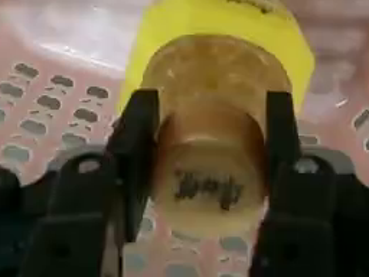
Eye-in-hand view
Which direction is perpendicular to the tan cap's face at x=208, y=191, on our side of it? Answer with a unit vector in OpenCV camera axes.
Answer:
(-0.08, 0.49, -0.87)
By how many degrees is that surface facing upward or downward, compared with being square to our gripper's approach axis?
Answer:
2 degrees down
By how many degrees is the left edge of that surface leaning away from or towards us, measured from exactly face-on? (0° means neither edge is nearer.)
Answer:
3 degrees away
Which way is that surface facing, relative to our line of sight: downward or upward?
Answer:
Down
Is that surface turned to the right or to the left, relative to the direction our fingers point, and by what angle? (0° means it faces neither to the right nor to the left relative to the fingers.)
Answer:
2 degrees right
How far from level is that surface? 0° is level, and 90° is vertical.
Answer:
2 degrees
